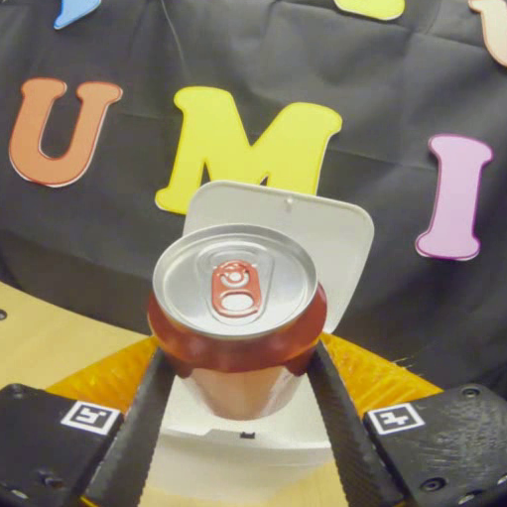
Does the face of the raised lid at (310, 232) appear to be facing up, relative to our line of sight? no
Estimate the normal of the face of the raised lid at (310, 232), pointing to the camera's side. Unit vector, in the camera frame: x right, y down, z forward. (-0.02, 0.37, -0.93)
